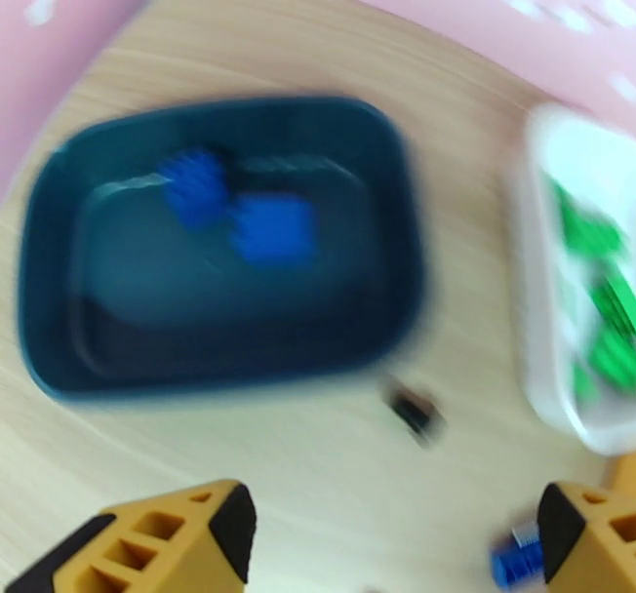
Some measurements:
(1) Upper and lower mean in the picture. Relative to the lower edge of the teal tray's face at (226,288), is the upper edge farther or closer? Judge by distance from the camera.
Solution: Farther
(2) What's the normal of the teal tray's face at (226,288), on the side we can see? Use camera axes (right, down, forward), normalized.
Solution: (0.09, -0.17, -0.98)
